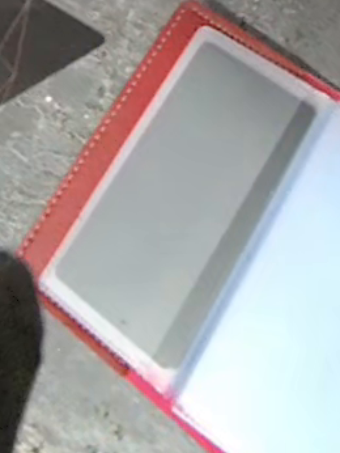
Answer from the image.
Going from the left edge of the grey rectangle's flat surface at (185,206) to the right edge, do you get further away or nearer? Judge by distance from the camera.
nearer
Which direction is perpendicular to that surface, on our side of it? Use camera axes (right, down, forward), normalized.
x=-0.43, y=-0.18, z=-0.89
